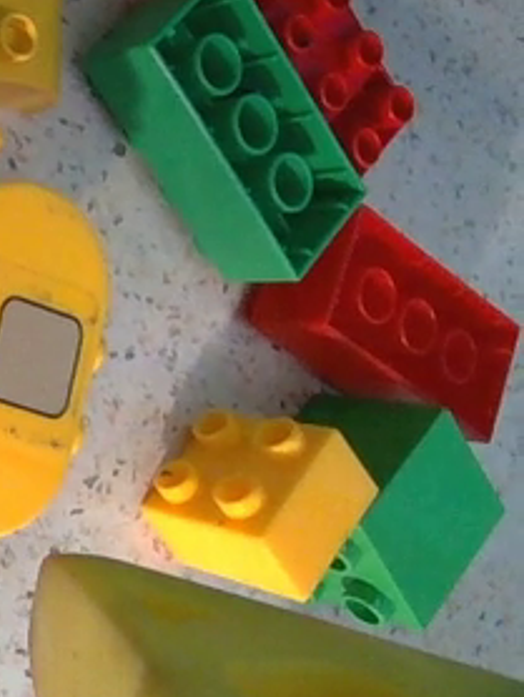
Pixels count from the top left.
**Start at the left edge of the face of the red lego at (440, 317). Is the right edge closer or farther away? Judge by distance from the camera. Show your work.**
Normal (right, down, forward): (0.79, -0.04, -0.61)
Result: Farther away

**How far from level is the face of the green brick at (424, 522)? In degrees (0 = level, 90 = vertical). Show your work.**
Normal (right, down, forward): (0.77, 0.03, -0.64)
Up: (0.78, 0.03, -0.63)
Result: 1 degree

